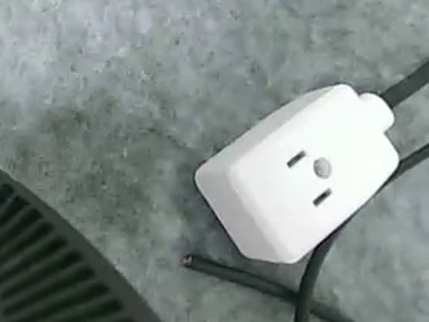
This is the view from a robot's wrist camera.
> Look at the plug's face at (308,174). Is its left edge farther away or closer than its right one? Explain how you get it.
Normal (right, down, forward): x=0.48, y=-0.07, z=-0.88
Result: Closer.
